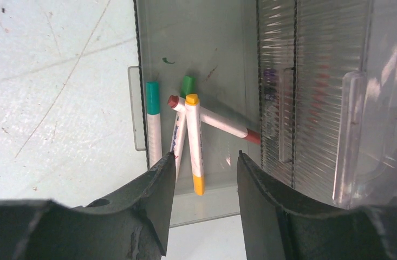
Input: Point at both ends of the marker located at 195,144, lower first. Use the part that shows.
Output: 200,195 and 191,94
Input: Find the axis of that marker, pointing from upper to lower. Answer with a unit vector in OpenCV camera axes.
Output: (0.06, 0.83, 0.55)
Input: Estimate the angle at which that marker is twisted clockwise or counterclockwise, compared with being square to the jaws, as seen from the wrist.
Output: counterclockwise by 3°
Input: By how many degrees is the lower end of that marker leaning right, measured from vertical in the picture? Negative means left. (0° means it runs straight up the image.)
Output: 5
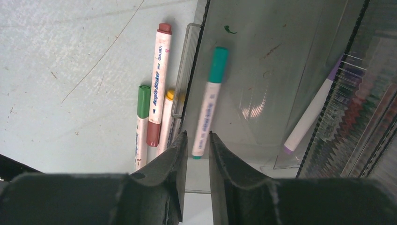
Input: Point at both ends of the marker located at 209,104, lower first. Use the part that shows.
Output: 196,159 and 222,47
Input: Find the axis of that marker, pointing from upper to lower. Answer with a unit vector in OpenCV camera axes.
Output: (-0.18, 0.87, 0.45)
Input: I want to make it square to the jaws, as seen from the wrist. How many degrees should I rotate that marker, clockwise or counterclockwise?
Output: turn it counterclockwise by 11°
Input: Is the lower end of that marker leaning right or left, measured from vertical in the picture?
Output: left
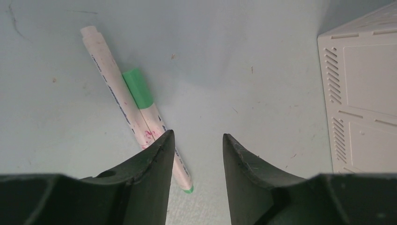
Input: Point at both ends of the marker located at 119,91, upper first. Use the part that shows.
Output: 86,27 and 148,146
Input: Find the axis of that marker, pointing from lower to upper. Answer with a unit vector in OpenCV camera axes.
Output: (-0.32, -0.86, -0.39)
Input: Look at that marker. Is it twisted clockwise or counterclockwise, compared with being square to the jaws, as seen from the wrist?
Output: counterclockwise
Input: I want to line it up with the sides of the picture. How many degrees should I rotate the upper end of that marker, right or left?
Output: turn it right by 27°
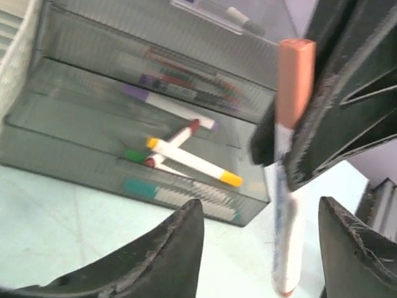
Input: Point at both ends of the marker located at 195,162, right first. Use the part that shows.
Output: 241,184 and 147,140
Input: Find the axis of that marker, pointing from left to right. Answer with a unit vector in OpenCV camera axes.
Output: (0.77, 0.39, 0.51)
